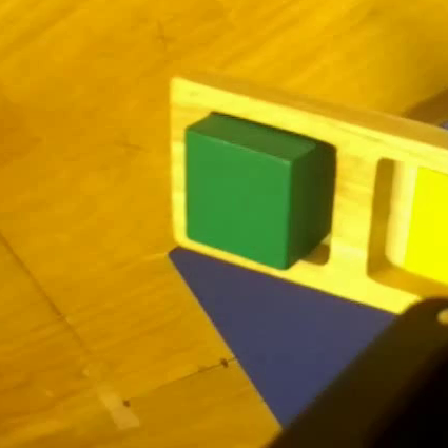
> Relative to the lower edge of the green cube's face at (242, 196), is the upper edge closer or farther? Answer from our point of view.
closer
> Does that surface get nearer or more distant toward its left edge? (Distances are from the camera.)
more distant
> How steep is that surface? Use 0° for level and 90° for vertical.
1 degree
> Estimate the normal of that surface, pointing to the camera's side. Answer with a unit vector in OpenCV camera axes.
[-0.58, 0.42, -0.69]
